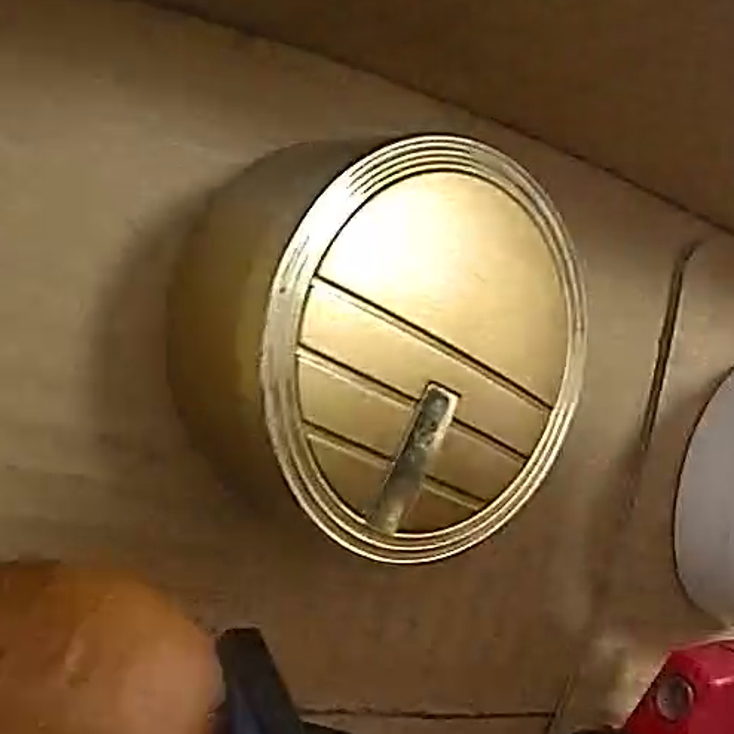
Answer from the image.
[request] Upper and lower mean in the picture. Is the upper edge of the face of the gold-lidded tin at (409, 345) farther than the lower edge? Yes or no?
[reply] no
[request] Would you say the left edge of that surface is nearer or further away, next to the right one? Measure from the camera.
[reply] nearer
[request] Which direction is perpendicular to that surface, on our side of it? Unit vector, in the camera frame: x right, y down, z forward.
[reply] [0.58, 0.14, -0.80]
